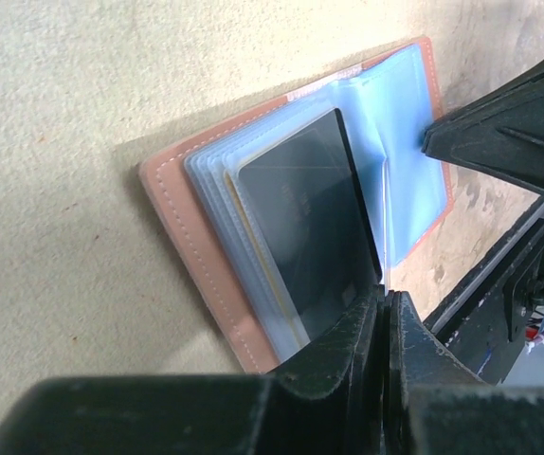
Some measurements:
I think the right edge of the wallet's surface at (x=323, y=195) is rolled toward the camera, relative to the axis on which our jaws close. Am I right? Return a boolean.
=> false
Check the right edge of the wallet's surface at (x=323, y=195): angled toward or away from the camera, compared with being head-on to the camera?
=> away from the camera
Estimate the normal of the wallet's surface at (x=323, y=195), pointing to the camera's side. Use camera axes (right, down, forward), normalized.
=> x=0.67, y=0.13, z=-0.73
